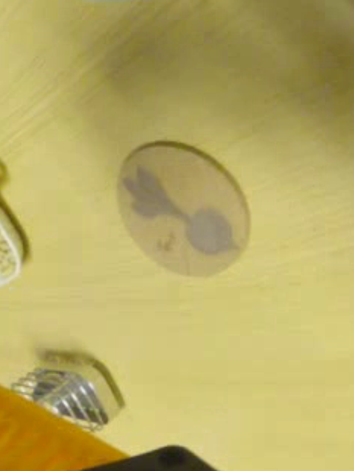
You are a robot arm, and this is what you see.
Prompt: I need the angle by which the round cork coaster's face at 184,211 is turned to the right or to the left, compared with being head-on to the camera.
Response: left by 32°

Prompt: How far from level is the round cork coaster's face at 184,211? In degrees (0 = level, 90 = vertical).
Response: 0°

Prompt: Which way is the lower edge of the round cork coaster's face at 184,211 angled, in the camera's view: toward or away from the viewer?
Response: away

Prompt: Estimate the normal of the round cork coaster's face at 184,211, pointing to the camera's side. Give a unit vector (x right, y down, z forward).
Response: x=-0.50, y=0.47, z=-0.73

